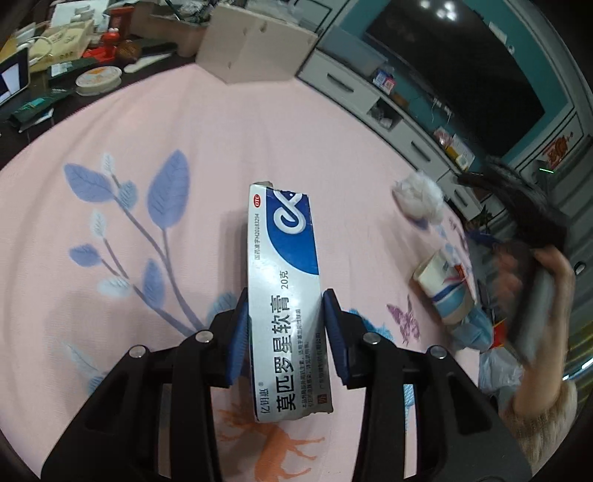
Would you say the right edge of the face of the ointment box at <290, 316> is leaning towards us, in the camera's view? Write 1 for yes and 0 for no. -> 0
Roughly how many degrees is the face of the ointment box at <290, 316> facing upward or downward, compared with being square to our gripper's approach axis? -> 42 degrees up.
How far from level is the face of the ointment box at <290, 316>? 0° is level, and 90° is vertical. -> 11 degrees.
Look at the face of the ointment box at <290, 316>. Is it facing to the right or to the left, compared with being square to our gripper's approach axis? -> Right.
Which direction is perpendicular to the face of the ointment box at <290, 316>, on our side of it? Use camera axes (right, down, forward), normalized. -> [0.33, -0.43, -0.84]
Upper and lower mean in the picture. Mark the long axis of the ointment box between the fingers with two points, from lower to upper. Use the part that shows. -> <296, 420> and <276, 181>
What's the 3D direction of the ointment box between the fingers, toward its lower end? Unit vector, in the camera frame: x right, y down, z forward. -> [0.10, 0.90, -0.42]
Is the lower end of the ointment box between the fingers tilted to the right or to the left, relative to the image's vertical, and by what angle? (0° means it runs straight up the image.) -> 5 degrees right.
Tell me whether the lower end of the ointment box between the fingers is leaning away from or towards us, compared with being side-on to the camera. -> Towards.
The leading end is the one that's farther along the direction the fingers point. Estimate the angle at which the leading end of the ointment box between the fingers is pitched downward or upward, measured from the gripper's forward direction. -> 49 degrees up.
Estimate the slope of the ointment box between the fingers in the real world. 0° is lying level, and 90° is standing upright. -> 4 degrees.
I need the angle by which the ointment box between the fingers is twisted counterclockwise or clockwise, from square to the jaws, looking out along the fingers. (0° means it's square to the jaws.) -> 6 degrees CCW.
